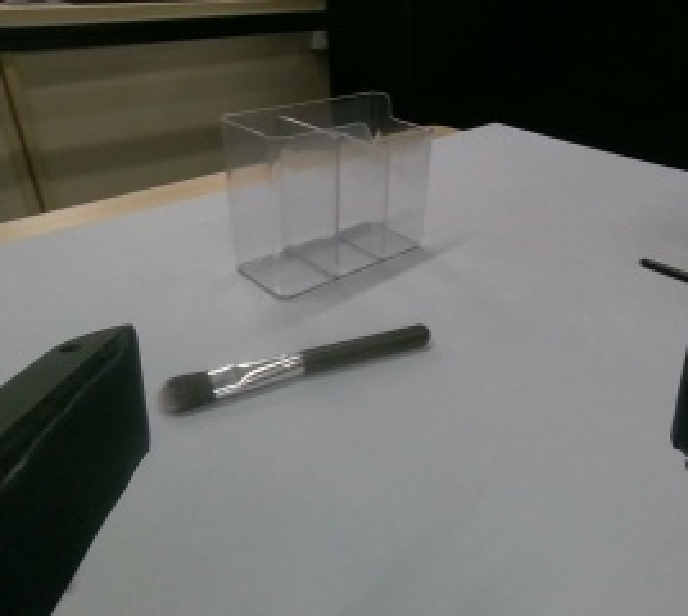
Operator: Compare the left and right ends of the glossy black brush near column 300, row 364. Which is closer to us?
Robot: left
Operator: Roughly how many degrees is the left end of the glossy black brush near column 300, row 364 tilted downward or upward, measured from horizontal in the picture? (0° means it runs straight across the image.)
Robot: 14° down
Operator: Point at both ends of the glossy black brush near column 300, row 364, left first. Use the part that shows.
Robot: column 164, row 397 and column 429, row 332
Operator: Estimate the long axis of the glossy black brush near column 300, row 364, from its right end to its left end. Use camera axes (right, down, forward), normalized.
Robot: x=-0.94, y=0.21, z=-0.28
